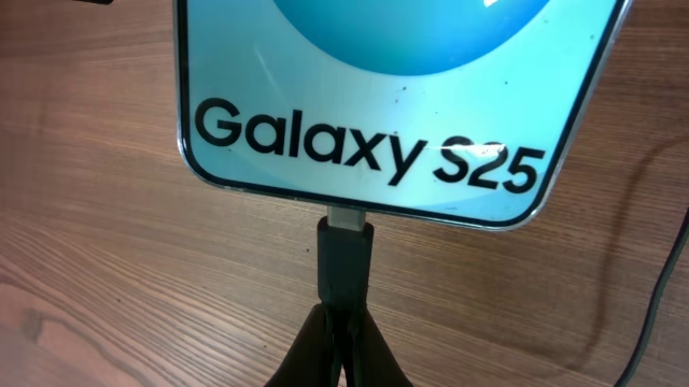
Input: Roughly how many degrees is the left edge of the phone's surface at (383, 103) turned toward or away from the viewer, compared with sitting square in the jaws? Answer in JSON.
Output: {"direction": "away", "degrees": 3}
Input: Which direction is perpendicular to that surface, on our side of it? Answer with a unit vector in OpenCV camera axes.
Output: [-0.06, 0.35, -0.94]
